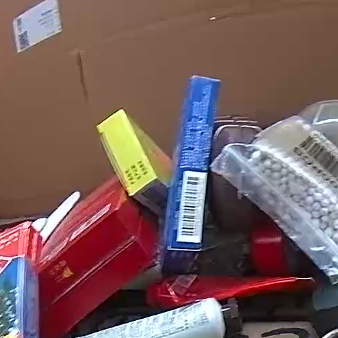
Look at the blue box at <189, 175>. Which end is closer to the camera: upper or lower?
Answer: the lower end
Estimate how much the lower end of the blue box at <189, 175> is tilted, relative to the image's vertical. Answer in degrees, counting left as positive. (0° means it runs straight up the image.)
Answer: 7
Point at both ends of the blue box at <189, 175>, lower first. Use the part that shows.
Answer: <180, 276> and <204, 76>
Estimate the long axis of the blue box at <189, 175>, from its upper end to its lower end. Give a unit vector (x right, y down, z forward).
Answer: [-0.10, 0.90, -0.43]
